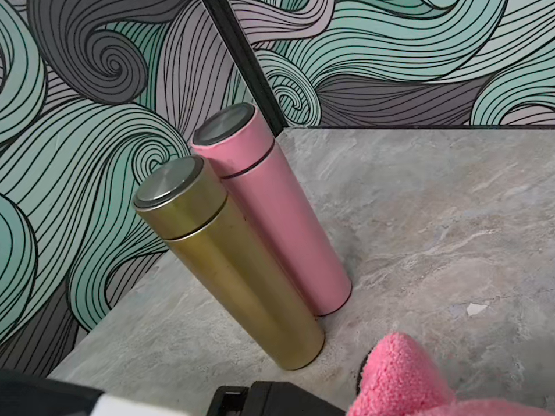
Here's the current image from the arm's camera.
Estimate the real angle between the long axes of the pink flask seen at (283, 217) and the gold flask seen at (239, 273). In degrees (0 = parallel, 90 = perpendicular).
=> 1 degree.
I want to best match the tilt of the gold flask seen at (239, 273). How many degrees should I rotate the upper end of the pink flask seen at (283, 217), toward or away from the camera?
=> 0 degrees.
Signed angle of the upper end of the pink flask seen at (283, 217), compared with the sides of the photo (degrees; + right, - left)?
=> -31
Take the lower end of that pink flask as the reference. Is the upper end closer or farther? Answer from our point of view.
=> Closer.
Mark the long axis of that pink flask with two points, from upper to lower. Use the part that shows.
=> (219, 111) and (338, 308)
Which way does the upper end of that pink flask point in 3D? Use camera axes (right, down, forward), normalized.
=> [-0.46, -0.74, -0.49]
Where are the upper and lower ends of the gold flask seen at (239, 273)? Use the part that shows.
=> (156, 169) and (310, 362)
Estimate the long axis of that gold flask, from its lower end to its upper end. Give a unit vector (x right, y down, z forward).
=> [-0.46, -0.74, -0.48]
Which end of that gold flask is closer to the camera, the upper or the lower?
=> The upper end.
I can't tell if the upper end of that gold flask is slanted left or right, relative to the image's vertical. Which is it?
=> Left.
